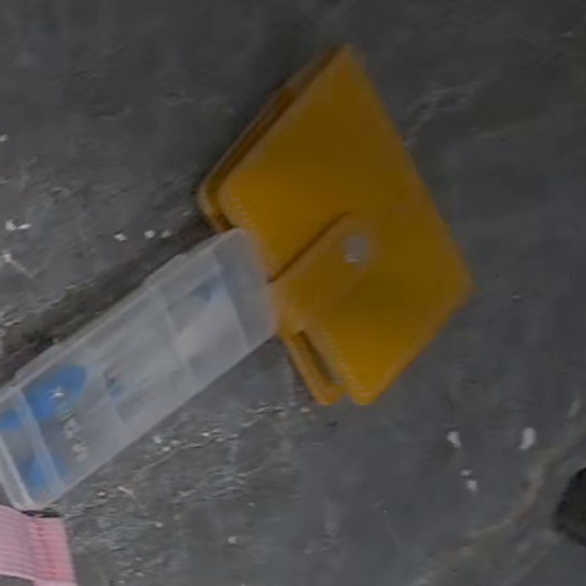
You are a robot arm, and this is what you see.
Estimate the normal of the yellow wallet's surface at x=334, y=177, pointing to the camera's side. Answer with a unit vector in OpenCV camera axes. [0.72, -0.16, -0.67]
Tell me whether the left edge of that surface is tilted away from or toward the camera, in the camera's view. toward the camera
